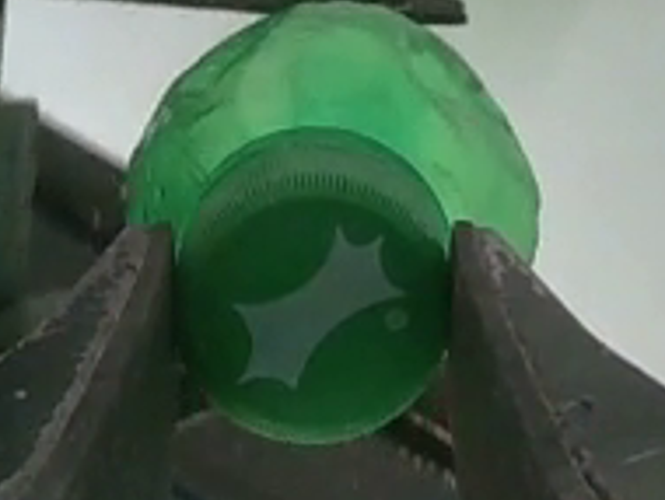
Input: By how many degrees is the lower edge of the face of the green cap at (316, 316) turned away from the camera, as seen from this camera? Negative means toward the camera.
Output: 23
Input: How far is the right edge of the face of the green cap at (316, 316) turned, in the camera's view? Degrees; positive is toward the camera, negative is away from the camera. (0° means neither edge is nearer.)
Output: -4
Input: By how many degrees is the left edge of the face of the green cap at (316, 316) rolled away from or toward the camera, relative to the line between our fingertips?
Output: 4 degrees toward the camera
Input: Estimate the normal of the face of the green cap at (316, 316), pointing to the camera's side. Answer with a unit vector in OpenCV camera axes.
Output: x=0.08, y=0.35, z=-0.93
